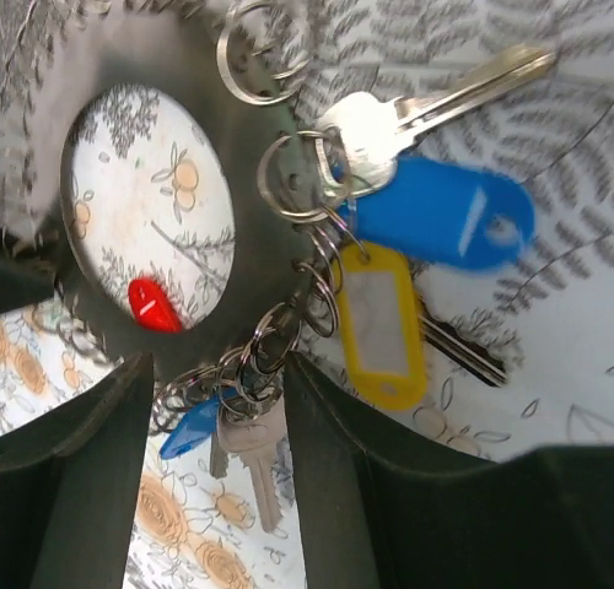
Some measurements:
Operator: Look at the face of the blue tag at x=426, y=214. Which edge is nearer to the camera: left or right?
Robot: Right
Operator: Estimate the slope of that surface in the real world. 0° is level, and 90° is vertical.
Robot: 8 degrees
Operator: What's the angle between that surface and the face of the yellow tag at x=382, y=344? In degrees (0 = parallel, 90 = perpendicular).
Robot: 7 degrees
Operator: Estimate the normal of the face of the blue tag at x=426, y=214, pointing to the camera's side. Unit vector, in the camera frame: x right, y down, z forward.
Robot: (-0.52, 0.16, -0.84)
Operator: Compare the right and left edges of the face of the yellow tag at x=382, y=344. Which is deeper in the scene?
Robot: Left
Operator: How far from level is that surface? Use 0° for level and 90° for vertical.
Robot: 1 degree
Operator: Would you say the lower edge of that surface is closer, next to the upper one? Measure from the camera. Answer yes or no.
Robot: No
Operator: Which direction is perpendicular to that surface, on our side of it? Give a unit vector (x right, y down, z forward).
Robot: (-0.47, 0.27, -0.84)
